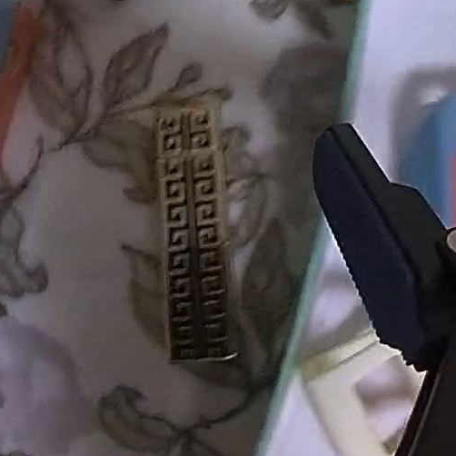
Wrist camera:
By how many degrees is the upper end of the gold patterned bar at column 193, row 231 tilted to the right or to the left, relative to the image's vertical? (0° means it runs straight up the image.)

To the left by 4°

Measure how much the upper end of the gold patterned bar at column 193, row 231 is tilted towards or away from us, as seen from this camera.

Away from us by 5°

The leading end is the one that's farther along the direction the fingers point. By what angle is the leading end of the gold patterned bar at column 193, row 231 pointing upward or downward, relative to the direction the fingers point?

Upward by 45°

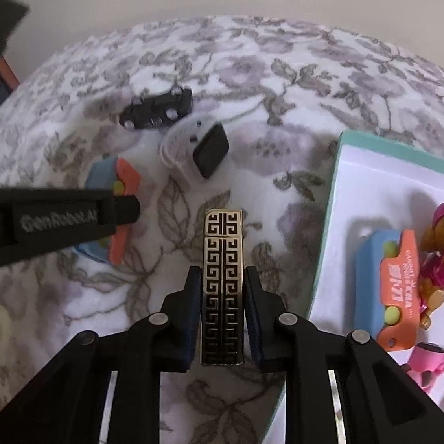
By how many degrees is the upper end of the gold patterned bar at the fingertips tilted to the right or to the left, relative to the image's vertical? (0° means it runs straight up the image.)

0°

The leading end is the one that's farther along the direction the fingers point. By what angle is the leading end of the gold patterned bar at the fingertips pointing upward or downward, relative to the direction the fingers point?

Upward by 52°

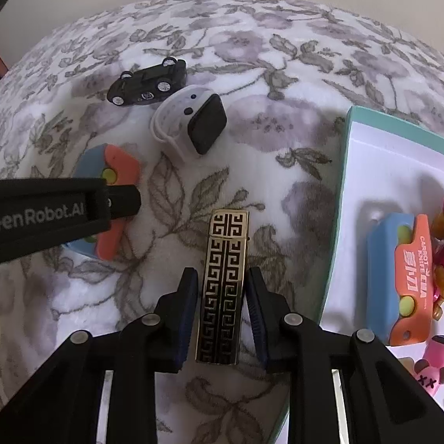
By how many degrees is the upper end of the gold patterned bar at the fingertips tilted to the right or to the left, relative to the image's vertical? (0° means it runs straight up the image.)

To the right by 6°

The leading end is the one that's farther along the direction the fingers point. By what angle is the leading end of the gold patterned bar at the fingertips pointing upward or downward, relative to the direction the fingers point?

Upward by 52°

